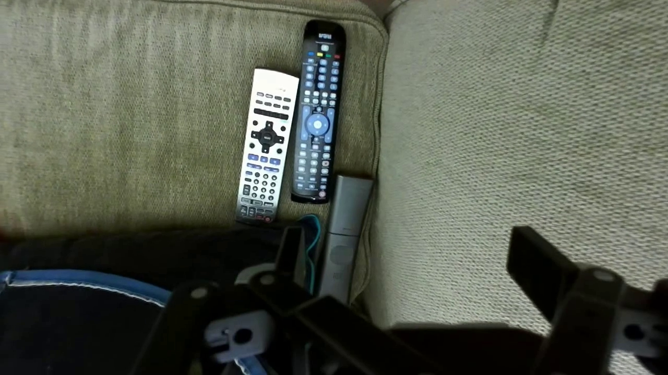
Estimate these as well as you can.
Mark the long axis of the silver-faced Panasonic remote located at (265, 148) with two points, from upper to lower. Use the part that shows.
(275, 71) and (256, 224)
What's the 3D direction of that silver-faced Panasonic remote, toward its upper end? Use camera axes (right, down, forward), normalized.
(0.17, -0.93, -0.31)
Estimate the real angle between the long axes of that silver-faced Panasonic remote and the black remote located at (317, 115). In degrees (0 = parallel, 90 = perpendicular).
6 degrees
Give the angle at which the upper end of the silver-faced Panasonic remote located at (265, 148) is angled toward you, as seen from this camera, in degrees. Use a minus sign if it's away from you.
15
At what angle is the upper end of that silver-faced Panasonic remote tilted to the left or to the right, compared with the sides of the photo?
7 degrees right
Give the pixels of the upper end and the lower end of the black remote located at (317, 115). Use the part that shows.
(325, 21) and (310, 202)
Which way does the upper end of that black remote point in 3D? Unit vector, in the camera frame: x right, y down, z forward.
(0.10, -0.96, -0.25)
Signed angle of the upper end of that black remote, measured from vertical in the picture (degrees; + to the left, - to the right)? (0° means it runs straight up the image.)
-5
